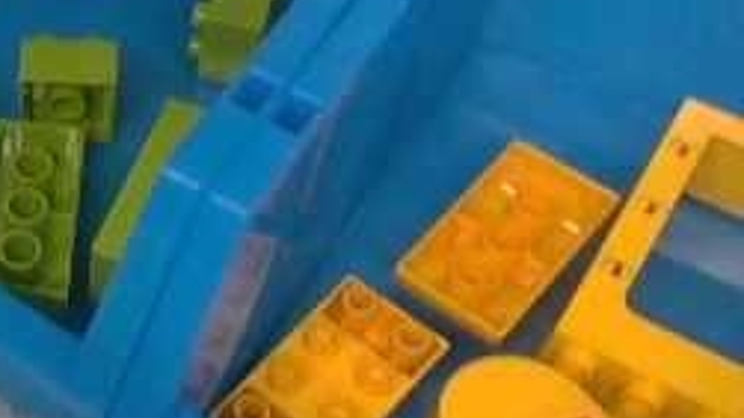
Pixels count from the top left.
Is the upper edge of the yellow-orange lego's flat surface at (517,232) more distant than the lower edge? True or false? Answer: true
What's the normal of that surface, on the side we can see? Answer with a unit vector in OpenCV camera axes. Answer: (0.17, -0.52, -0.84)
